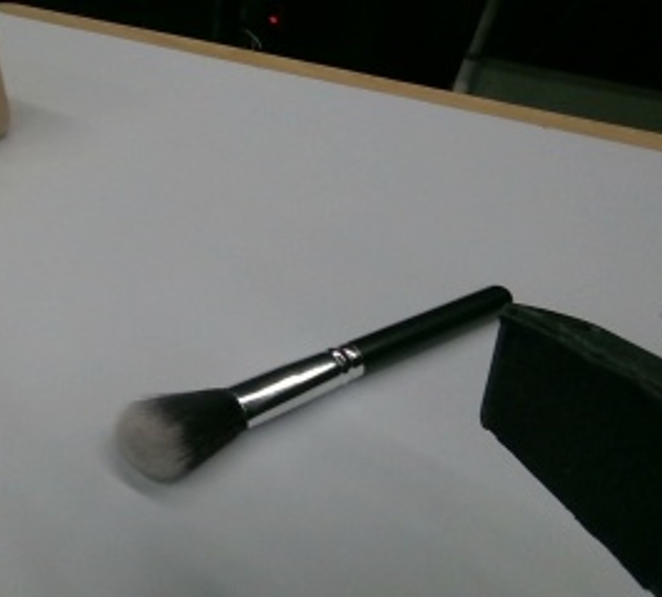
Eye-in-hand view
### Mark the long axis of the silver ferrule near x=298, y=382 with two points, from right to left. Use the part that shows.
x=361, y=355 and x=238, y=408

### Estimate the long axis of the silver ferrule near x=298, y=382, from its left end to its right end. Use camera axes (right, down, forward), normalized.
[0.75, -0.28, 0.60]

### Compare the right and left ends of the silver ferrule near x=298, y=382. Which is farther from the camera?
Right

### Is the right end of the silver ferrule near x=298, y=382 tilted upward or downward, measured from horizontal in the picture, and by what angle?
23° up

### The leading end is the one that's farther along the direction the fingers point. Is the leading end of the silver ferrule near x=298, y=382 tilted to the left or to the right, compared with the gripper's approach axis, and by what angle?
64° right

